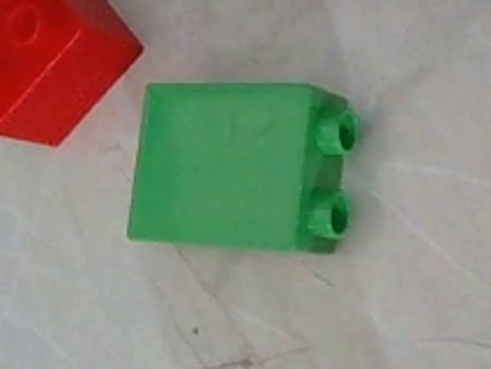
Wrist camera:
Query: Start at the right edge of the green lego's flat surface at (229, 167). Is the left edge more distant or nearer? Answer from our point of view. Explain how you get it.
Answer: Normal (right, down, forward): [-0.54, -0.09, -0.84]
Result: more distant
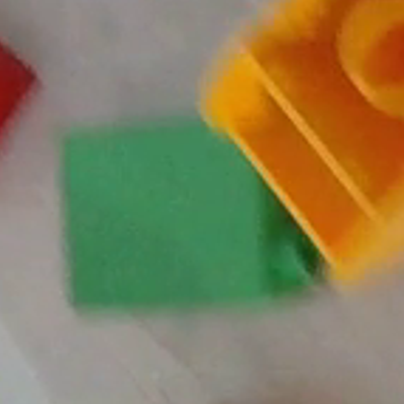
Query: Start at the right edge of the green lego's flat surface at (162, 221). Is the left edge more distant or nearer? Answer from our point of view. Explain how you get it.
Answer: Normal (right, down, forward): [-0.51, 0.08, -0.85]
Result: more distant
